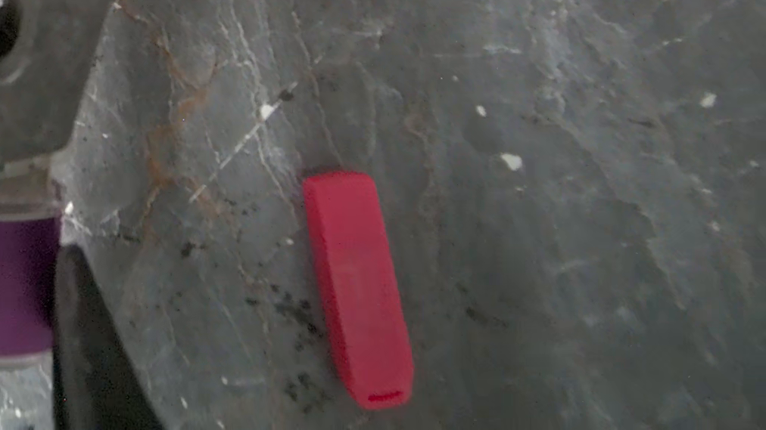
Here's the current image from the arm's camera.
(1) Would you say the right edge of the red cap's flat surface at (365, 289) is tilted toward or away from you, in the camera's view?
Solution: Away
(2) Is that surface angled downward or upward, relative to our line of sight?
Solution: Down
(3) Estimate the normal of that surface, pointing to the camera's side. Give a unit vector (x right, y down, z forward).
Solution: x=0.55, y=0.20, z=-0.81
